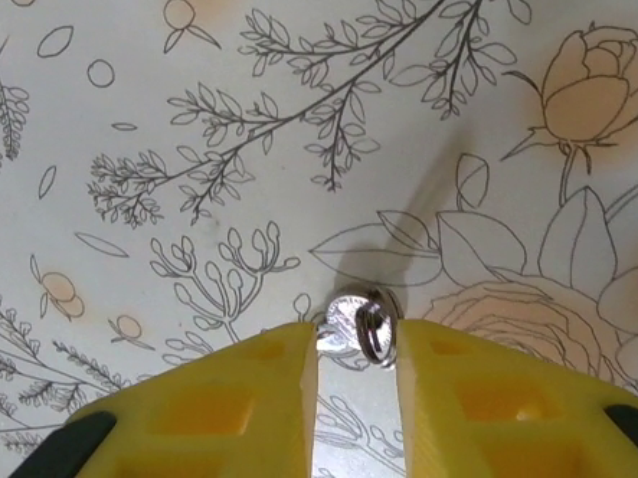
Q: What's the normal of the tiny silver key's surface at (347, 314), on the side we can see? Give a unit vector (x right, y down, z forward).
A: x=-0.39, y=0.51, z=-0.77
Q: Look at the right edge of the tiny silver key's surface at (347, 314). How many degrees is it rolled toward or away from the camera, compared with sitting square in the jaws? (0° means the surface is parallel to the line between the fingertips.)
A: toward by 21 degrees
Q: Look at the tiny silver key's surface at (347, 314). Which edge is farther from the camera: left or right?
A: left
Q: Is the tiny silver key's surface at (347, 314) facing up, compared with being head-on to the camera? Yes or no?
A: no
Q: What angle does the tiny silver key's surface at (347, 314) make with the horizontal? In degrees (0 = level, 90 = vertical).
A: 4 degrees
